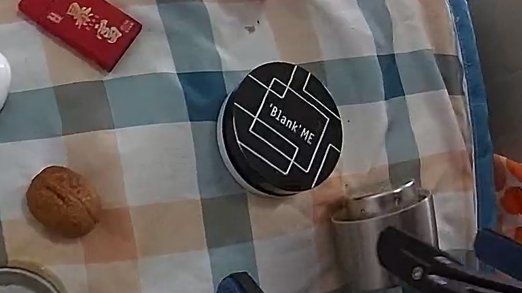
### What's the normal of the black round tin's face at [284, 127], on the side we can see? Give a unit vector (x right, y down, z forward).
x=0.40, y=-0.15, z=-0.90

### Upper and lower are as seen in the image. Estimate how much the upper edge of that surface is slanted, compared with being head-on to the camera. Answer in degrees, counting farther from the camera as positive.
13

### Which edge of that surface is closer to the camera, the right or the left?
left

